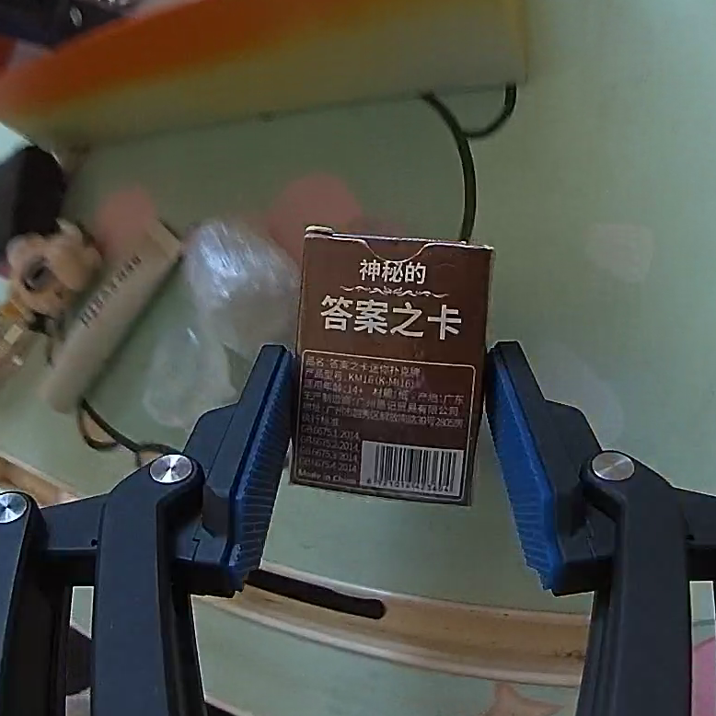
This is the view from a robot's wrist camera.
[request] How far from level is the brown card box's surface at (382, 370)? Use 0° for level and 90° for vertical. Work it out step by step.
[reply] Normal (right, down, forward): x=-0.21, y=0.08, z=-0.97
Up: x=-0.40, y=-0.13, z=-0.91
Result: 17 degrees
